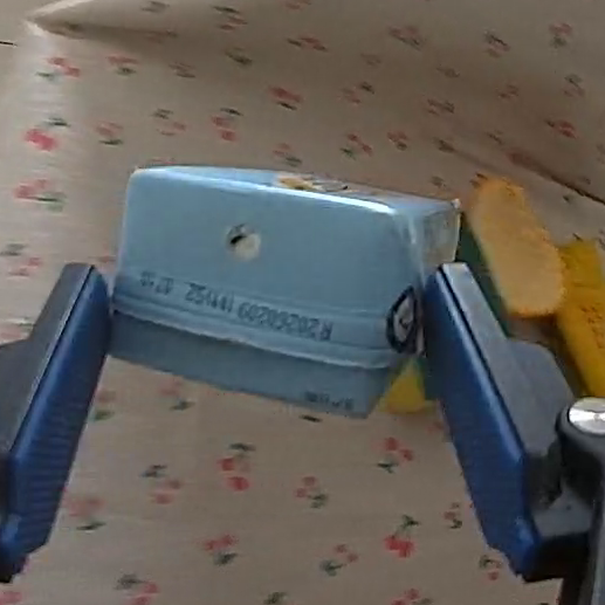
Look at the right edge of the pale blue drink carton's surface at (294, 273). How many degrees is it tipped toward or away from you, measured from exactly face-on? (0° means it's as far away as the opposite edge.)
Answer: Toward me by 6°.
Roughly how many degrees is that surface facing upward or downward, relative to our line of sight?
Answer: Upward by 5°.
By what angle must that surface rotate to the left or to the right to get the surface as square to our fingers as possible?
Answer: Turn it to the right by 11°.
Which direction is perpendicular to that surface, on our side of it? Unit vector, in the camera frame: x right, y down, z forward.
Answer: [-0.09, -0.05, -0.99]
